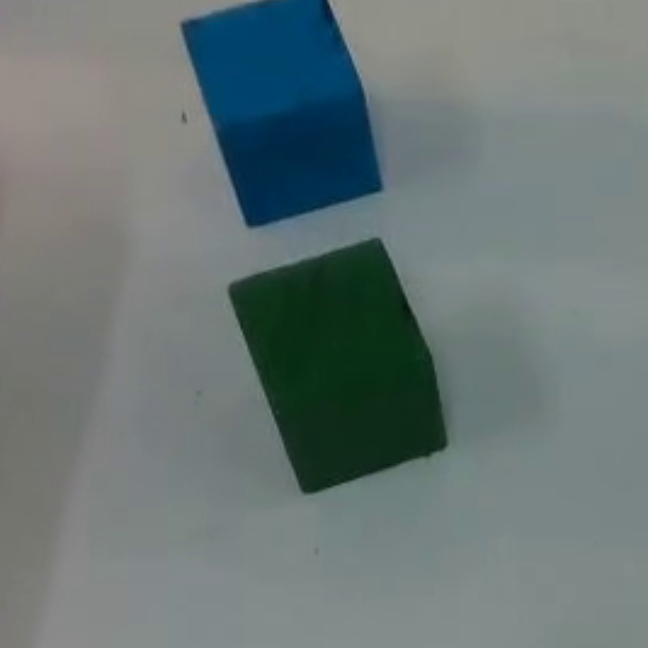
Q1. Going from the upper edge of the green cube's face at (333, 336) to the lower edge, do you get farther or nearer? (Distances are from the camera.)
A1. Nearer

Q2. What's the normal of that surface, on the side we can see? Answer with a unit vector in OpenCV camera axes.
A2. (-0.15, -0.58, -0.80)

